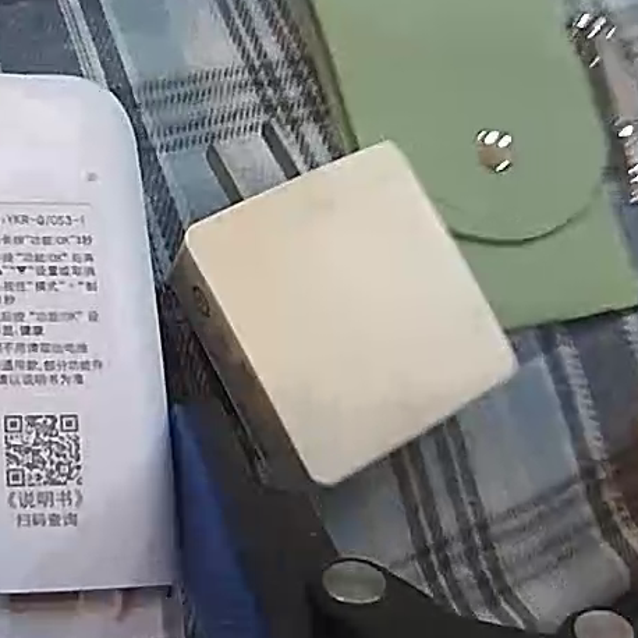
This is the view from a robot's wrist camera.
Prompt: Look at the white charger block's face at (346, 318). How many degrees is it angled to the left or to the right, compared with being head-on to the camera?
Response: Right by 21°.

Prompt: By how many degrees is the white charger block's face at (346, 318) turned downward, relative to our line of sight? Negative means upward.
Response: -18

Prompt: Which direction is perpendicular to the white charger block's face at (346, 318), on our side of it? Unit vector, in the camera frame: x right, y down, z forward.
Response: (0.32, -0.29, -0.90)

